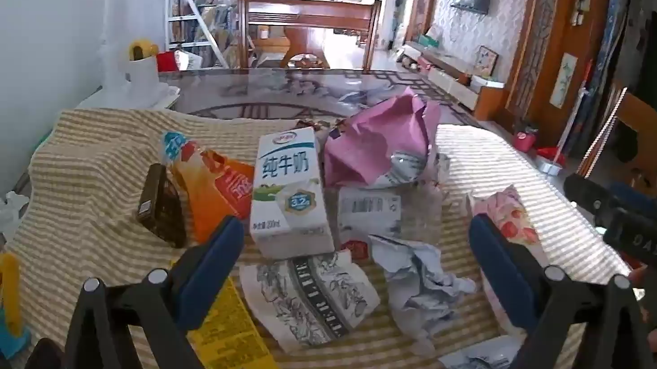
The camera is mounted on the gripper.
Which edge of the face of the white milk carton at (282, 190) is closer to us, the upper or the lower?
The lower edge.
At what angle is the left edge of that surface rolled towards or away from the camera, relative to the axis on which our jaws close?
4 degrees away from the camera.
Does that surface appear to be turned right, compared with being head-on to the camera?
No.
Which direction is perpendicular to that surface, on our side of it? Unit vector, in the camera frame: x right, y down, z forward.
(-0.13, -0.67, -0.73)
